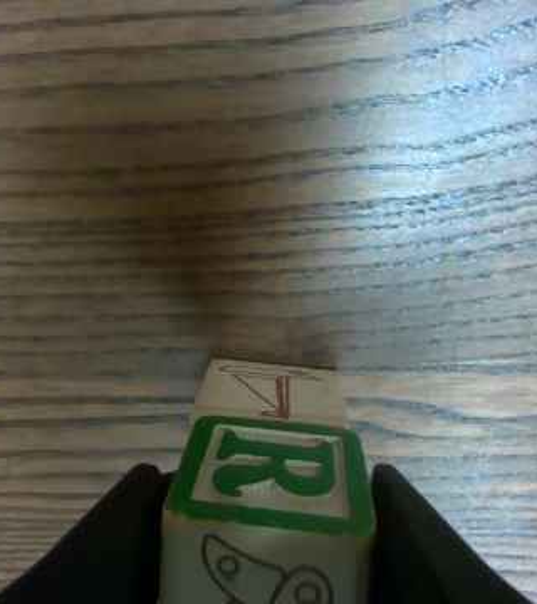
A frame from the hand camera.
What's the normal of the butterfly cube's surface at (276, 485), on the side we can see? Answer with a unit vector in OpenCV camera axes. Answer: [0.08, -0.93, -0.35]
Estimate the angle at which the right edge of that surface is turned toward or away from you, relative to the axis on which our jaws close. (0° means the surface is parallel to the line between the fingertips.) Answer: 4 degrees away.
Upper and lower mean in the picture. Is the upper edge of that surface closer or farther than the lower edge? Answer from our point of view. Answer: Farther.
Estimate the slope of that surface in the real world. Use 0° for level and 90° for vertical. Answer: 85 degrees.
